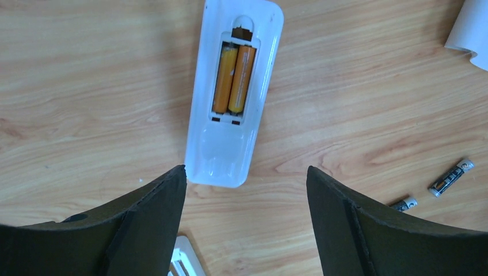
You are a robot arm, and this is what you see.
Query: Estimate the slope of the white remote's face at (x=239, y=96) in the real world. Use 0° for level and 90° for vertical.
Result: 1°
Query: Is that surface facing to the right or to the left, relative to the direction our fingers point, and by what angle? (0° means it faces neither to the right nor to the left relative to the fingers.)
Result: right by 8°
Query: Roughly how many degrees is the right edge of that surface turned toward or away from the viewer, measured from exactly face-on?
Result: away by 5°
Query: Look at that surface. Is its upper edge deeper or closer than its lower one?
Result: closer
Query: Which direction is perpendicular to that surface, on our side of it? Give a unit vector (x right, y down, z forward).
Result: x=0.11, y=0.39, z=-0.91
